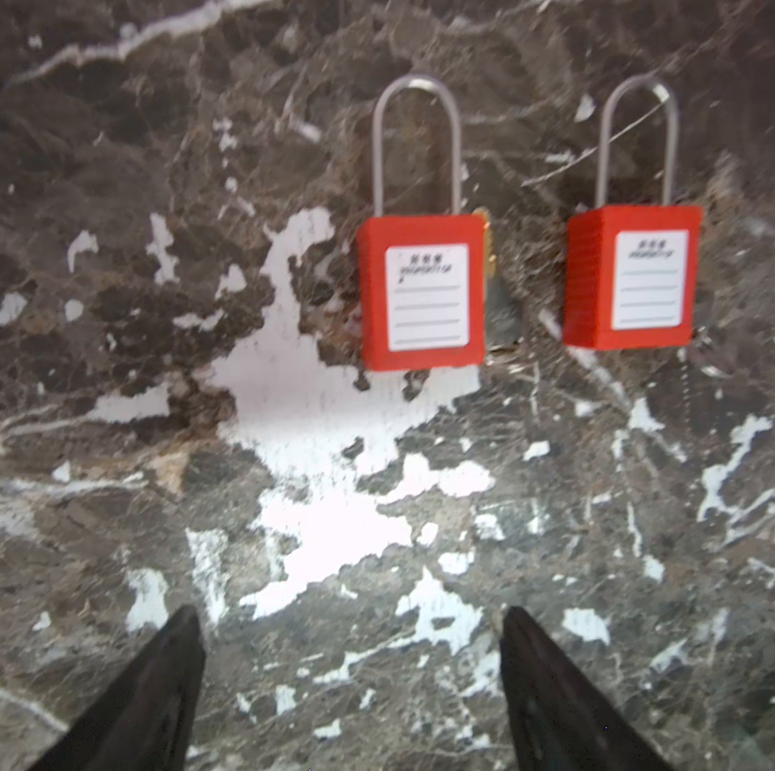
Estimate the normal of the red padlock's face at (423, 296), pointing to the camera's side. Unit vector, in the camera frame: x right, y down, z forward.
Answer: [0.24, 0.15, -0.96]
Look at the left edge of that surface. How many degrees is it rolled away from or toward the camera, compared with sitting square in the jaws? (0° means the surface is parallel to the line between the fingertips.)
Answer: 8° toward
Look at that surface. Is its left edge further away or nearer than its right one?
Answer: Nearer
